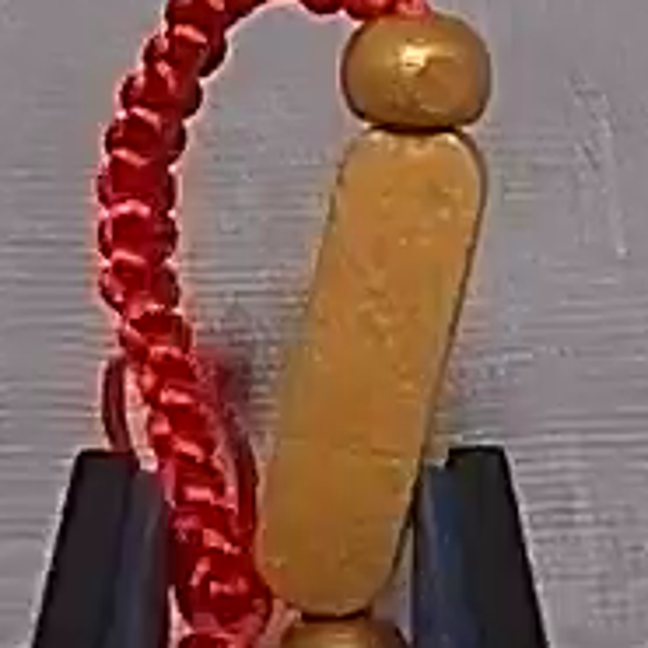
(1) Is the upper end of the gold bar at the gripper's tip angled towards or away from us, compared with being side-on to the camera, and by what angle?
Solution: away by 1°
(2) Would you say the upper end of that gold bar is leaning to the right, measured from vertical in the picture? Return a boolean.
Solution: true
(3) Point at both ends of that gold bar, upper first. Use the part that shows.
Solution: [434, 129] and [301, 609]
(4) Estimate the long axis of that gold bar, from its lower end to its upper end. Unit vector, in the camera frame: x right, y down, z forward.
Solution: [0.27, -0.96, 0.03]
